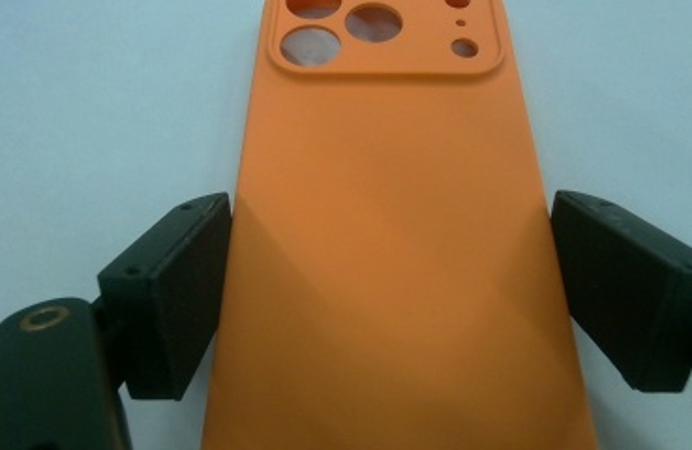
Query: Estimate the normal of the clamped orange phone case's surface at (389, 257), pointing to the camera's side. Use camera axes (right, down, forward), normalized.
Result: (-0.05, -0.38, -0.92)
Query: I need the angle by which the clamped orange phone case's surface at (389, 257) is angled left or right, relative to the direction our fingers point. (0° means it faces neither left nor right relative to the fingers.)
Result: 2 deg left
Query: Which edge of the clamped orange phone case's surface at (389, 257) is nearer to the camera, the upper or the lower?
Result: The lower edge
